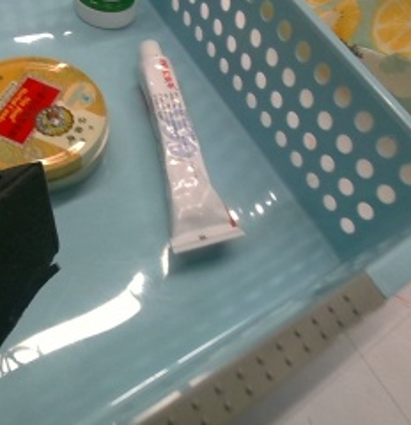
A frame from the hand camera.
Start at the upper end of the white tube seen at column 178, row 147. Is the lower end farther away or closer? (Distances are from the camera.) Closer.
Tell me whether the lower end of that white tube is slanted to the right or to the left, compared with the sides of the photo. To the right.
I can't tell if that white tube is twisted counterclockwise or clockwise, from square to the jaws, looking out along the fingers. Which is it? Counterclockwise.
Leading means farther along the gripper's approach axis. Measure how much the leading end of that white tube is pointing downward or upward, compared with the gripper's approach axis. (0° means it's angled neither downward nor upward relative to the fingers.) Upward by 52°.
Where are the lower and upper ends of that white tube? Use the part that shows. column 207, row 244 and column 147, row 41
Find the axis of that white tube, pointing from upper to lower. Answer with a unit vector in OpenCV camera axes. [0.27, 0.90, -0.34]
